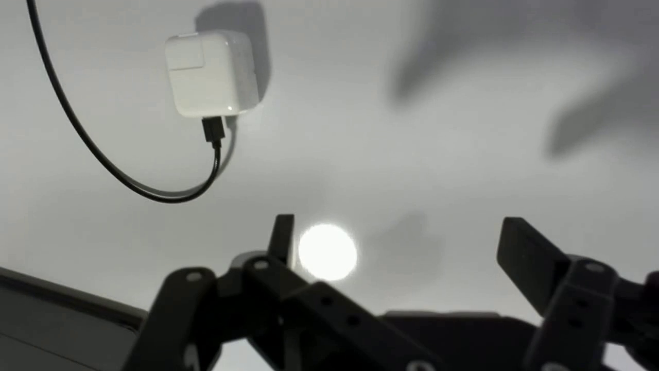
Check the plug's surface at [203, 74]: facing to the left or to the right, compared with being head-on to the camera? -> To the left.
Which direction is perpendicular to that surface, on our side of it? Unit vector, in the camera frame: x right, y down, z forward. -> x=-0.30, y=0.33, z=-0.89
